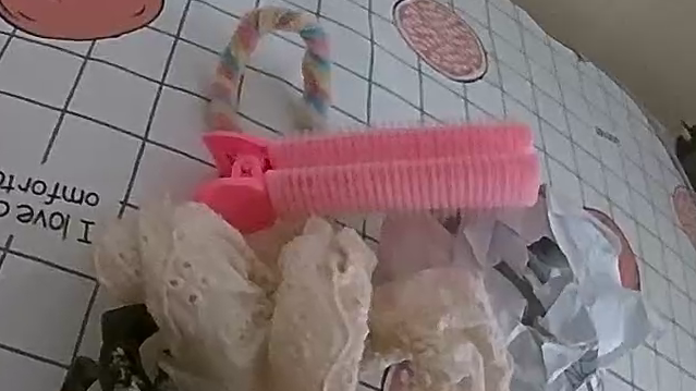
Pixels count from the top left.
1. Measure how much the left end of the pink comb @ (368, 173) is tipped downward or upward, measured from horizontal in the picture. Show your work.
Ends: left (195, 187); right (539, 167)
Result: 3 deg down
